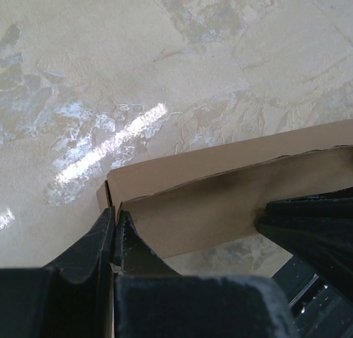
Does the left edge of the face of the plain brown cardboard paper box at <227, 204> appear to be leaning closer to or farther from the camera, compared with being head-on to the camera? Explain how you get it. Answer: Normal (right, down, forward): [0.33, -0.07, -0.94]
Result: closer to the camera
